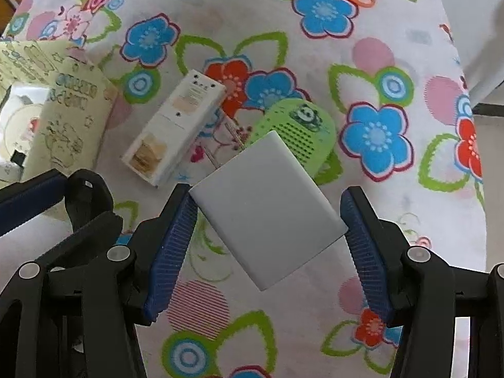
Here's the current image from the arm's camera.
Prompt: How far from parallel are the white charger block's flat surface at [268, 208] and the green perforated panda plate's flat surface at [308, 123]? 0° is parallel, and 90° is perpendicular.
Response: 10 degrees

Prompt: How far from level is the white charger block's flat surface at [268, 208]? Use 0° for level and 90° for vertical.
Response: 11 degrees

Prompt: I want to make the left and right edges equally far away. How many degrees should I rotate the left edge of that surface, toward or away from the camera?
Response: turn it 5 degrees toward the camera

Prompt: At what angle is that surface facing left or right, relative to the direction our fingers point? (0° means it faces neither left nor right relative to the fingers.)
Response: 6 degrees left

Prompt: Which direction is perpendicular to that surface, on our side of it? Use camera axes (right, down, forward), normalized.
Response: [-0.13, -0.03, -0.99]

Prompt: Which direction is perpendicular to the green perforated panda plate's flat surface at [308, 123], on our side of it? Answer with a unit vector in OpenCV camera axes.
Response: [-0.07, -0.19, -0.98]

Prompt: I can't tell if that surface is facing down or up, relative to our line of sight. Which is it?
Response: up

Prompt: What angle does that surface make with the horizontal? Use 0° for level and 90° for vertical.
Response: 1 degree

